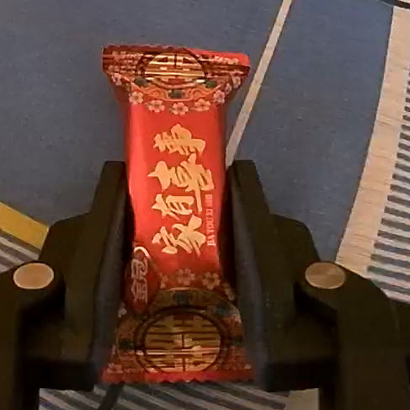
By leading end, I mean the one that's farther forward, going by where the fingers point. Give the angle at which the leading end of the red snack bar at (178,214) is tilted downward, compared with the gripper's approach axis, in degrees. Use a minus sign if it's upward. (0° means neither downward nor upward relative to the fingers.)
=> -42
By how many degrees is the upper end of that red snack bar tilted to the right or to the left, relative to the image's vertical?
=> 2 degrees left
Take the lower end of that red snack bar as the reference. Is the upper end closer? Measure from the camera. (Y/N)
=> N
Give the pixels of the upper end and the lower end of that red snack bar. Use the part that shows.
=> (173,43) and (184,382)
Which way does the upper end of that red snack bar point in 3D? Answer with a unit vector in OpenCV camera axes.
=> (-0.05, -0.97, 0.25)
